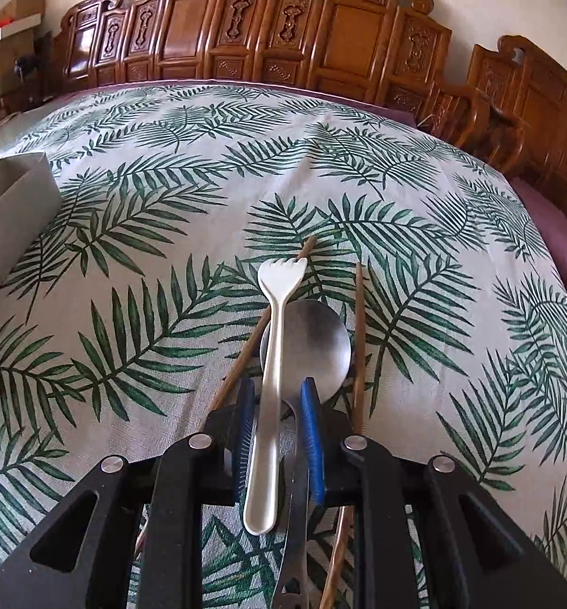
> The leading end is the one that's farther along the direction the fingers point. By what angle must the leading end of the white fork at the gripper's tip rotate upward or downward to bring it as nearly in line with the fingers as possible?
Turn it 52 degrees down.
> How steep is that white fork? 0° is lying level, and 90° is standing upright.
9 degrees.
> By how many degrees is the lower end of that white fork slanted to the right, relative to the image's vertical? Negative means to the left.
-5
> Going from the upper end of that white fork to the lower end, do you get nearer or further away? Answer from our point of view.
Nearer.
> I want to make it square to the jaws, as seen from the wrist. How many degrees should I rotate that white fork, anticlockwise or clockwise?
Turn it 5 degrees anticlockwise.
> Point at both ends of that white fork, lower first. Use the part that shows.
(259, 535) and (282, 256)
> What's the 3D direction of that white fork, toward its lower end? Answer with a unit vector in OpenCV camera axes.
x=-0.07, y=0.90, z=-0.43
